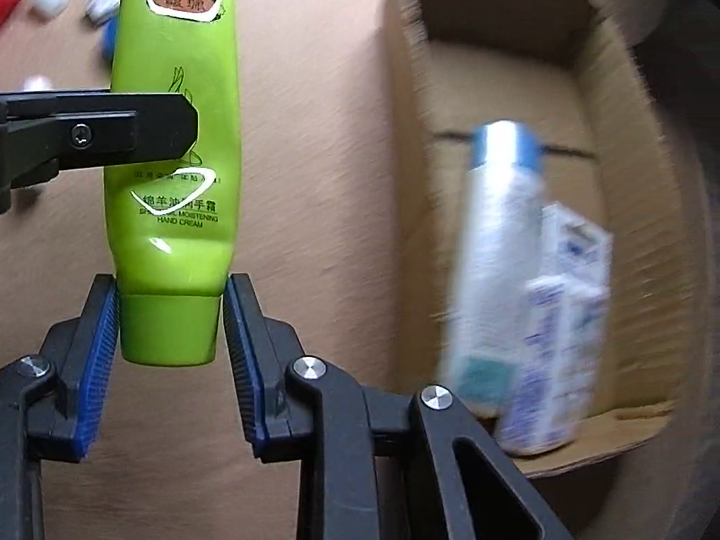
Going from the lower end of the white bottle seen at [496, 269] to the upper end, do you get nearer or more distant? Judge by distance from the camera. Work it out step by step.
Ends: upper [509, 120]; lower [457, 412]
Axis, lower to upper (right, down, forward): [0.29, -0.91, 0.30]
Result: More distant
